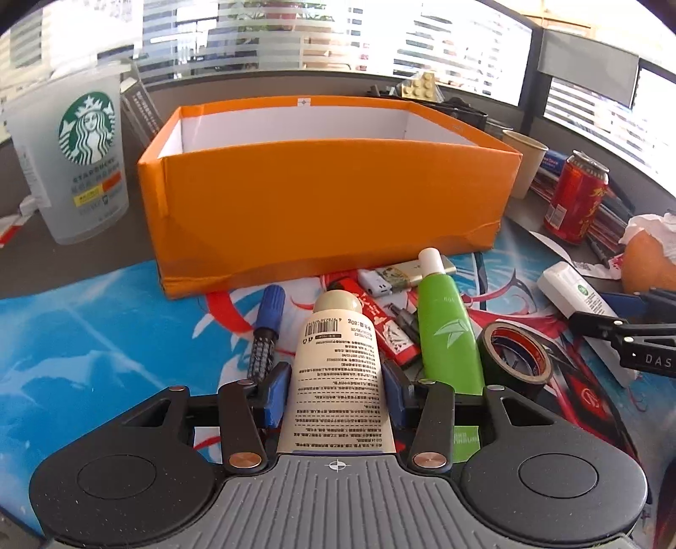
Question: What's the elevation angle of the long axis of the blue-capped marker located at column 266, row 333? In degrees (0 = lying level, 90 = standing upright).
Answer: 3°.

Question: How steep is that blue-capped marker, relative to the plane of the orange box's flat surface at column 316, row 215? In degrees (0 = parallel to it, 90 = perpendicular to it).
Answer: 70°.

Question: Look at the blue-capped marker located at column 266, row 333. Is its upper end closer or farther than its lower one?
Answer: Farther.

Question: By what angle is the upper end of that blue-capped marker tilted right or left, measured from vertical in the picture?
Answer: 12° right.

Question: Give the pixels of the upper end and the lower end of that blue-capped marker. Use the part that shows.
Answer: column 276, row 284 and column 256, row 381

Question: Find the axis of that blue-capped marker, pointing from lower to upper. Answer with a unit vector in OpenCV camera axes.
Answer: [0.03, -0.68, 0.73]

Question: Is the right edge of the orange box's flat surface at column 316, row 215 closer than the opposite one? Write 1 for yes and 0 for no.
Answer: 0

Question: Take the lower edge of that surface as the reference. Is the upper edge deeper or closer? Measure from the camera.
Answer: Closer.

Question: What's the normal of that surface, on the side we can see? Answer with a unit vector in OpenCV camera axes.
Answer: [0.31, 0.60, -0.74]

